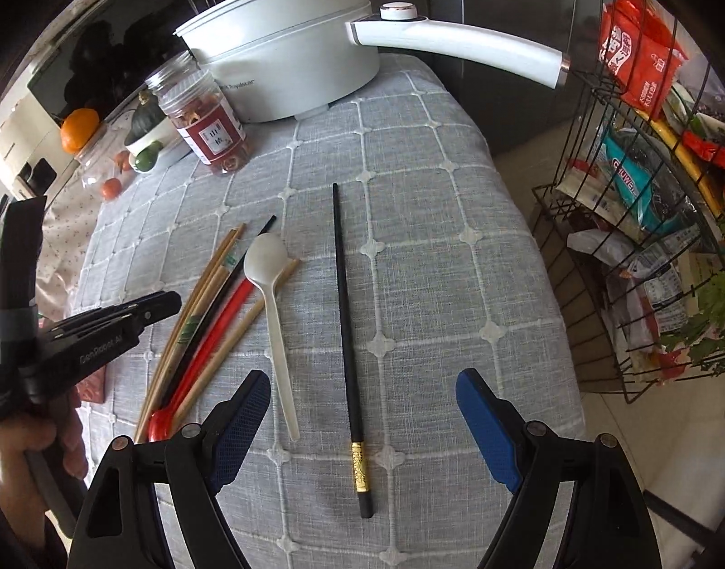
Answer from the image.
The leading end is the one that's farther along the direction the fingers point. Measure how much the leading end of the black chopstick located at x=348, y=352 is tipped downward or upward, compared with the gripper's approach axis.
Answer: up by 53°
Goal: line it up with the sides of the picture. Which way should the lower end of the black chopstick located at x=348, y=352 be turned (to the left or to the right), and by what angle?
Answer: turn it left by 5°
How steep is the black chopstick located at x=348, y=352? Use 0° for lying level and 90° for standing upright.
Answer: 1°
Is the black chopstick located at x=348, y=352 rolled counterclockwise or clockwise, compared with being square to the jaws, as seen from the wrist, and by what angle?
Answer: CCW by 8°
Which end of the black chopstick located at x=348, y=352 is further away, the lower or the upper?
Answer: upper
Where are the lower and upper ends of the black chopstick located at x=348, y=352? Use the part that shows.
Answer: x=367, y=518 and x=335, y=183
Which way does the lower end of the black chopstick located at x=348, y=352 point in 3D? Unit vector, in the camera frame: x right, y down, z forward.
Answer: [0.10, 0.90, -0.42]
